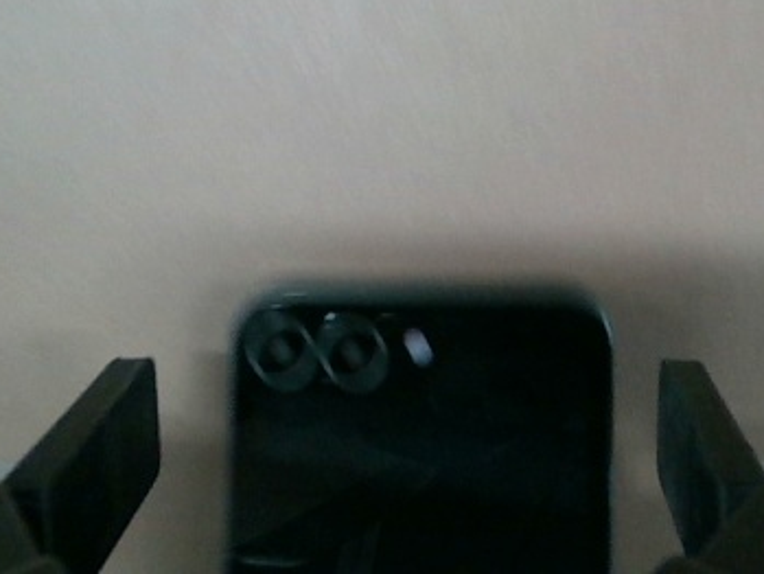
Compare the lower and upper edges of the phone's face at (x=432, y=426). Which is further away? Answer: lower
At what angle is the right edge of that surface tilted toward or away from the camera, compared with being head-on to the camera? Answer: 2 degrees toward
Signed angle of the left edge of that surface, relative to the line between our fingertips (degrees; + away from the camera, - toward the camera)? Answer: 0
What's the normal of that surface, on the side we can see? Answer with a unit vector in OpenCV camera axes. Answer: [-0.09, 0.16, -0.98]
